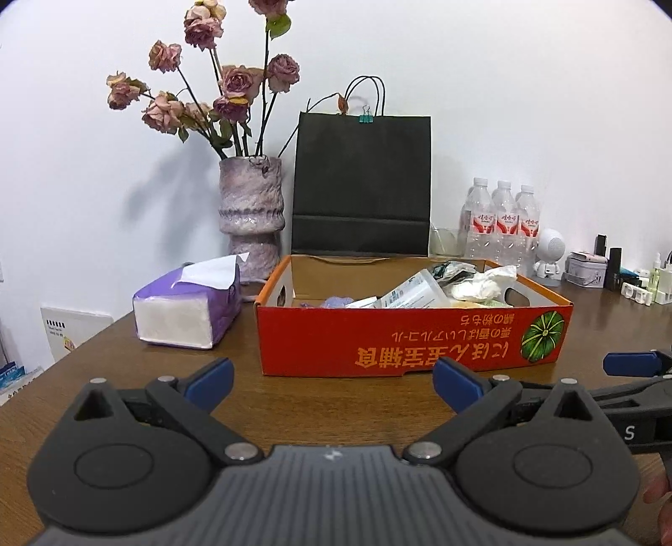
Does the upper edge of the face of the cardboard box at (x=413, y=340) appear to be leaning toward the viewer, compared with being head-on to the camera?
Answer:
Yes
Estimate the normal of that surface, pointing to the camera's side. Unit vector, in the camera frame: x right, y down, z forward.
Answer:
x=0.02, y=0.29, z=-0.96
